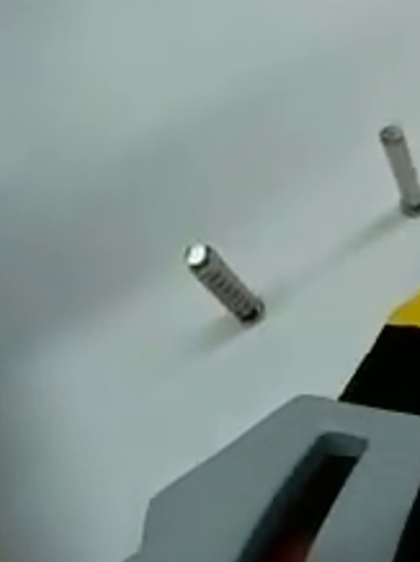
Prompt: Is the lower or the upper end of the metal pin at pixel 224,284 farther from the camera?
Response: Lower.

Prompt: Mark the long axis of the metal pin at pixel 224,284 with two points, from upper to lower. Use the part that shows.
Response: 190,247 and 259,320

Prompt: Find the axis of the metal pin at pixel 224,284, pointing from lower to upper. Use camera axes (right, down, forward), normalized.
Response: x=-0.48, y=-0.48, z=-0.73

